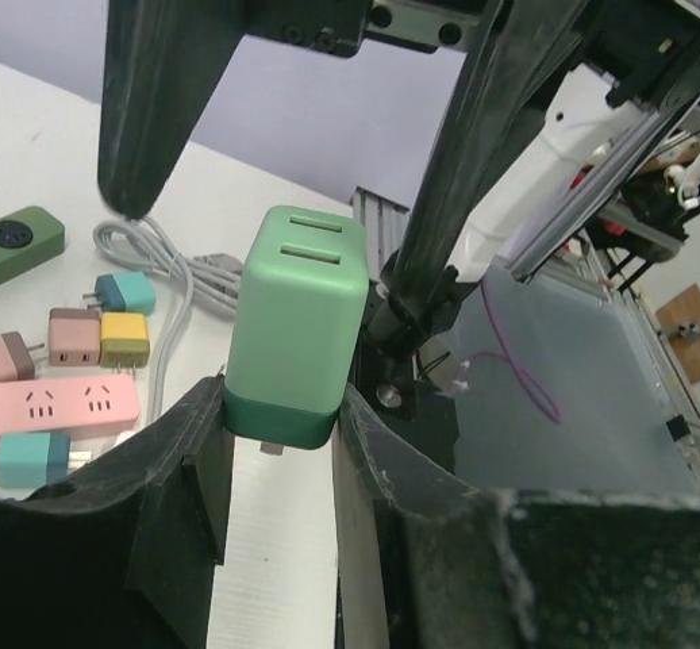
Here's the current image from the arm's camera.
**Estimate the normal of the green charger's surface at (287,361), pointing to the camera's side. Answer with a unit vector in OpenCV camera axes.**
[-0.02, 0.48, -0.88]

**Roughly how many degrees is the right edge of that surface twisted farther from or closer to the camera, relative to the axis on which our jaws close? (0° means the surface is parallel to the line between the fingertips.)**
5 degrees closer

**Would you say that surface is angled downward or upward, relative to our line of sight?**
down

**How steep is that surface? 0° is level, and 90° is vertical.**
75 degrees

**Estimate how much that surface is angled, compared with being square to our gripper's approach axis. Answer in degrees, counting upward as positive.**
21

